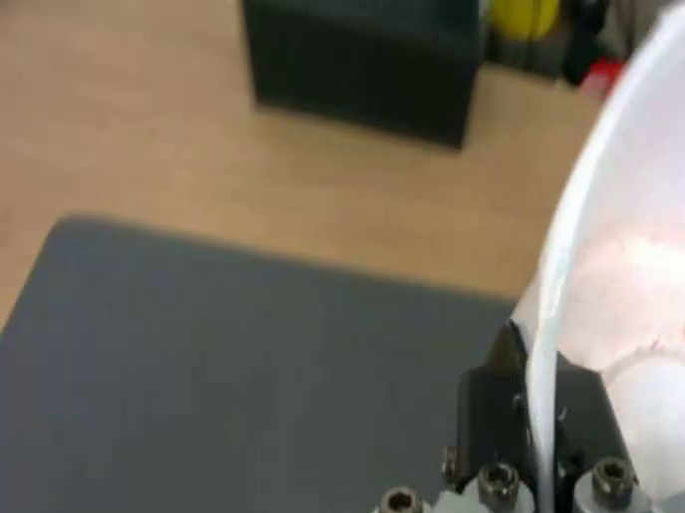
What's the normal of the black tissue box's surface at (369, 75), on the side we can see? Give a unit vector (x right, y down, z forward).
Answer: (-0.17, 0.79, -0.59)
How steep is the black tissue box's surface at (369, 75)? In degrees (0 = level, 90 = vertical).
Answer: 87 degrees
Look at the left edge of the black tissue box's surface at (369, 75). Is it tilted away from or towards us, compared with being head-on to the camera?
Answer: Away
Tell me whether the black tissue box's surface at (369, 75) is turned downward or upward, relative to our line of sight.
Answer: Down
